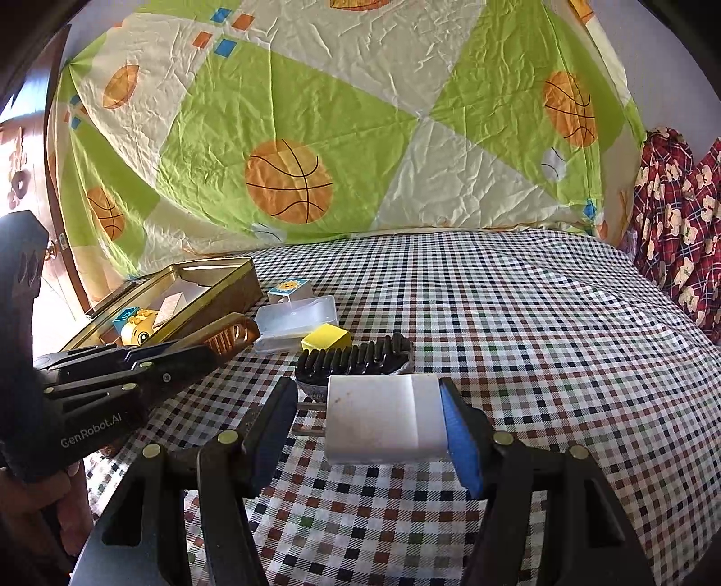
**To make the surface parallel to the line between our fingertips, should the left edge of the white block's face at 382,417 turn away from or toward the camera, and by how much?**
Turn it 3° toward the camera.

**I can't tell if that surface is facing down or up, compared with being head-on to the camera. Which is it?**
Up.

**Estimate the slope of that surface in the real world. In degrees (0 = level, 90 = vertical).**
17°.

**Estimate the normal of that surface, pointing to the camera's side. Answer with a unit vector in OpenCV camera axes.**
[-0.06, -0.71, -0.70]

